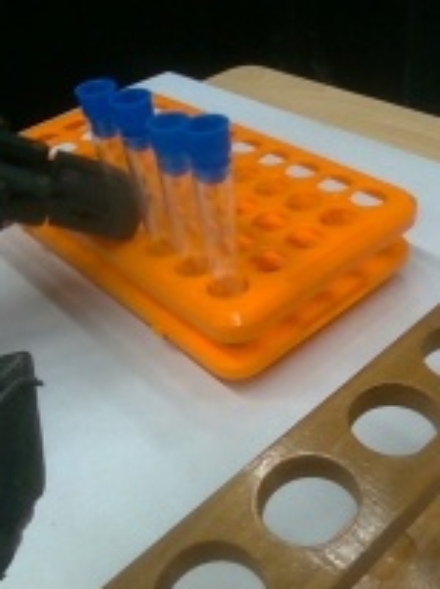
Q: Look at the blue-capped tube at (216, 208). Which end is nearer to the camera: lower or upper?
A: Upper
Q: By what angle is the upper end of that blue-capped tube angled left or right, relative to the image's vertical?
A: Left by 6°
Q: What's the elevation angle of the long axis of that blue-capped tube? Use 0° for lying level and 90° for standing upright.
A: 85°
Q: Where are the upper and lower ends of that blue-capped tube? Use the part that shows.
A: (206, 114) and (226, 296)
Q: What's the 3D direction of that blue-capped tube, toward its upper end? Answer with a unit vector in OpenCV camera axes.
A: [-0.09, -0.74, -0.67]
